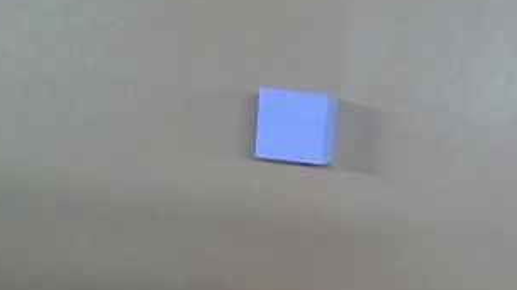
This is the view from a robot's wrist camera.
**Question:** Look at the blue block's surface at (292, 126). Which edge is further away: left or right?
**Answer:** left

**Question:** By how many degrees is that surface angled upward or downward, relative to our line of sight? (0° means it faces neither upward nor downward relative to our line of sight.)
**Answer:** down by 4°

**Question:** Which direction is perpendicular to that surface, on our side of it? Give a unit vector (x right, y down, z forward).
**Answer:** (-0.26, 0.10, -0.96)

